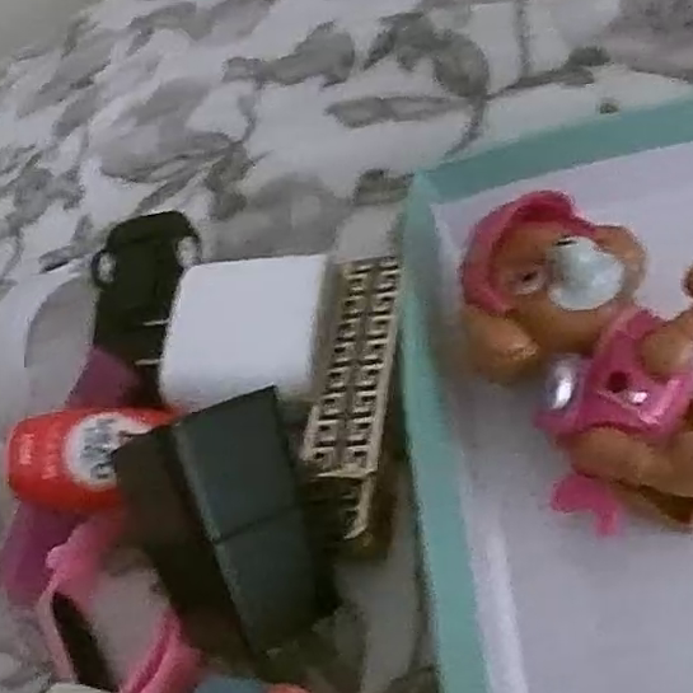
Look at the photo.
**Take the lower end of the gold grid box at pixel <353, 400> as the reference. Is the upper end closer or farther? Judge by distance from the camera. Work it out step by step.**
Ends: upper <369, 245>; lower <344, 556>
Axis, lower to upper (right, down, forward): [0.08, -0.85, 0.52]
Result: Farther.

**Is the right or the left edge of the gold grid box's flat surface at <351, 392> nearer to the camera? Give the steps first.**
Normal (right, down, forward): [-0.35, -0.53, -0.77]
Result: Right.

